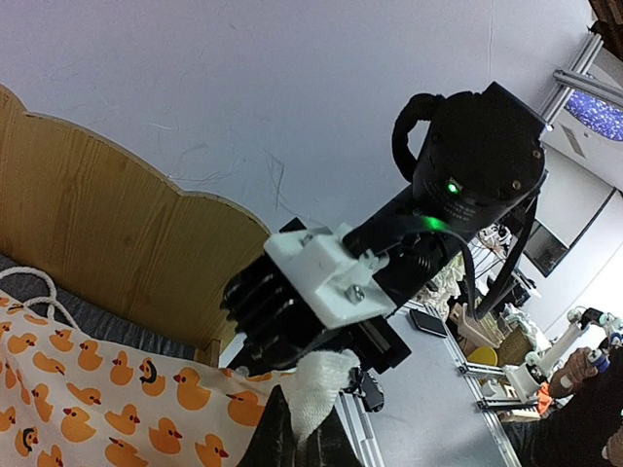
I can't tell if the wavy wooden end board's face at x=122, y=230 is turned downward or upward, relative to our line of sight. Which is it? downward
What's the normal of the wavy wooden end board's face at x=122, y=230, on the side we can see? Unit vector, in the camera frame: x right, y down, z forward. x=0.12, y=0.55, z=-0.83
